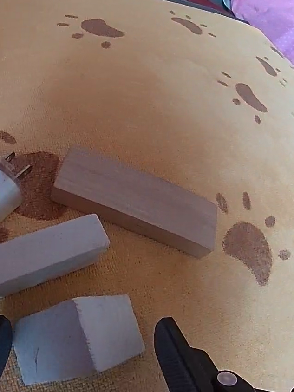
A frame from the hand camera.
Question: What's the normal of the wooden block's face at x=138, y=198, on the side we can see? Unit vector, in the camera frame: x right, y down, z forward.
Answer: x=0.38, y=-0.44, z=-0.81

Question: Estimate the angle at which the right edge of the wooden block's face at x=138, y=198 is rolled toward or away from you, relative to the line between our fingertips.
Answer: 9° away from me

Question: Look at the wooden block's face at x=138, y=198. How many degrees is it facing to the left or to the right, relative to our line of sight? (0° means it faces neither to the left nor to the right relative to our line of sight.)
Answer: 23° to the right

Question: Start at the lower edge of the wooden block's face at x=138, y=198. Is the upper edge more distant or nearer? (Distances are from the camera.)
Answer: more distant

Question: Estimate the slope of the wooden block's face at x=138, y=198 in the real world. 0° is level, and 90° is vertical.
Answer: 2°

